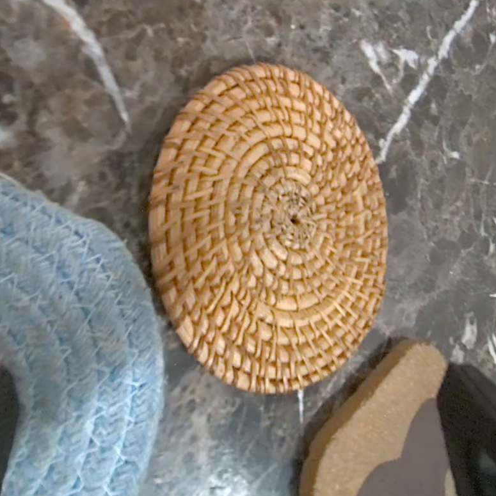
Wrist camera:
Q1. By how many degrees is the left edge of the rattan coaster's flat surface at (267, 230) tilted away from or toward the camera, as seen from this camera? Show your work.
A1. Normal (right, down, forward): [0.58, 0.01, -0.82]
Result: 38° toward

